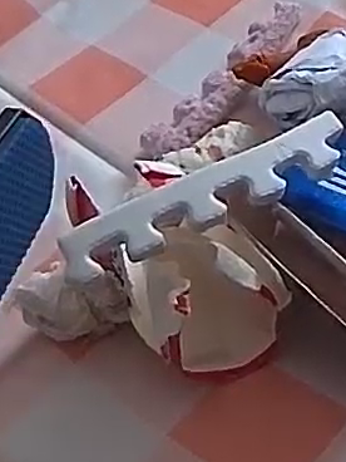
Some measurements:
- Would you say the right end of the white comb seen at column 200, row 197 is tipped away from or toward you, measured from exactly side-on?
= away
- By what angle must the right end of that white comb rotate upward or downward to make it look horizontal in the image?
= turn it down by 24 deg
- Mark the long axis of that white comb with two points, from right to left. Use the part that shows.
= column 344, row 129 and column 56, row 260
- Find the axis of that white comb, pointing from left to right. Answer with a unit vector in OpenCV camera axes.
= (0.87, -0.42, 0.26)
